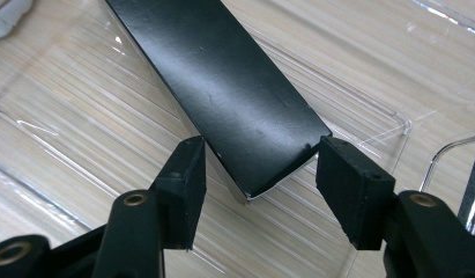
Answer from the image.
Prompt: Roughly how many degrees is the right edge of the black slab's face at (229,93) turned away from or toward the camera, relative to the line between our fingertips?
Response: Away by 3 degrees.

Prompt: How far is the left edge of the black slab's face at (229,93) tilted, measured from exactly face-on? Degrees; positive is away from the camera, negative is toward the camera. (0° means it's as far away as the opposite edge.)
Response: -1

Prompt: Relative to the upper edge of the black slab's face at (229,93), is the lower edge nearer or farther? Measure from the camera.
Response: Nearer.

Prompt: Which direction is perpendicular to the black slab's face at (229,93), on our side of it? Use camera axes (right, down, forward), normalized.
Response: (0.05, -0.26, -0.97)

